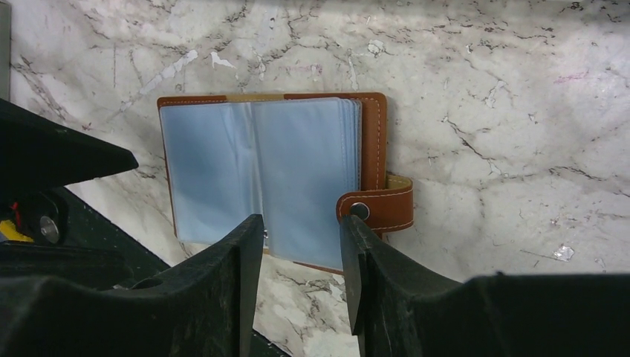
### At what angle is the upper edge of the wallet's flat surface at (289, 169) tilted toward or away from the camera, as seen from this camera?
toward by 15 degrees

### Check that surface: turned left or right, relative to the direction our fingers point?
left

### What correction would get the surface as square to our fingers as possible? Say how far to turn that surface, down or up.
turn it down by 34 degrees

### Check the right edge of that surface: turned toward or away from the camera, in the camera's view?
toward

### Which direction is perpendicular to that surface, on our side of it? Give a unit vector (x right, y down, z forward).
(-0.44, 0.24, -0.86)

